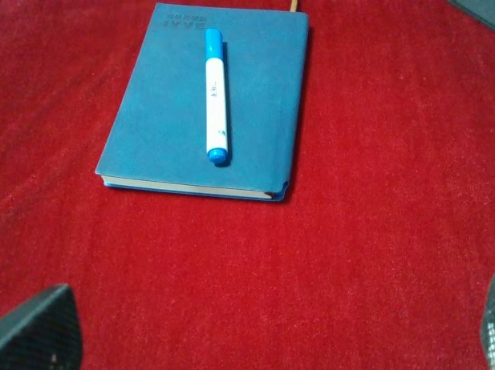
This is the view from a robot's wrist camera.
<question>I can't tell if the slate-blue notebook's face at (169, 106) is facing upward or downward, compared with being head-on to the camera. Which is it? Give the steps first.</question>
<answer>Normal (right, down, forward): (-0.04, -0.54, -0.84)
Result: up</answer>
